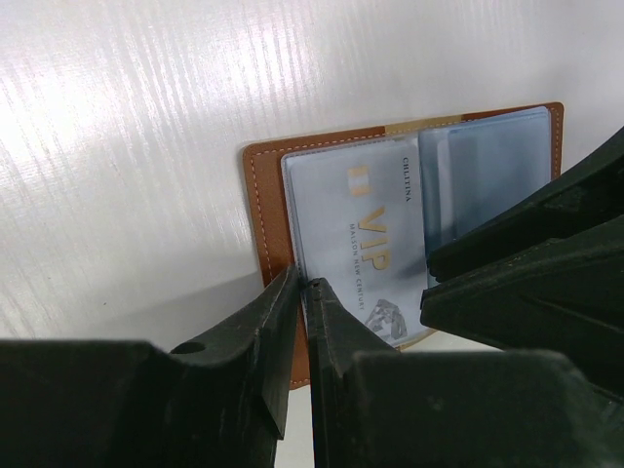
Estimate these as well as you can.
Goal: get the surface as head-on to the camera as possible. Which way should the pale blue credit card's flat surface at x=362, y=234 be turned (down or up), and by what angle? Turn it up by 12°.
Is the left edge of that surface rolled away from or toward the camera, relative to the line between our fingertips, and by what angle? Toward by 19°.
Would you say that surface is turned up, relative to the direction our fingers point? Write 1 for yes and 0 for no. 1
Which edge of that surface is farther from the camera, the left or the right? Right.
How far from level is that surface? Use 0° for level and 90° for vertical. 4°.
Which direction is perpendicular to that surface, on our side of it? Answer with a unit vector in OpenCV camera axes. x=0.32, y=0.18, z=-0.93
